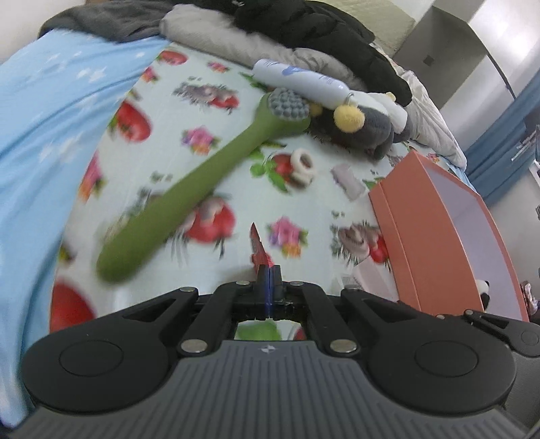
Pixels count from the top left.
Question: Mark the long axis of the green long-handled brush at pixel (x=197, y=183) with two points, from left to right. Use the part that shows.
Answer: (x=103, y=280) and (x=302, y=97)

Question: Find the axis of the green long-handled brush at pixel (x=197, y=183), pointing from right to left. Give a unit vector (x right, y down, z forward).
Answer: (-0.41, 0.63, -0.66)

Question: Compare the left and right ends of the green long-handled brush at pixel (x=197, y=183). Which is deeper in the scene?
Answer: the right end

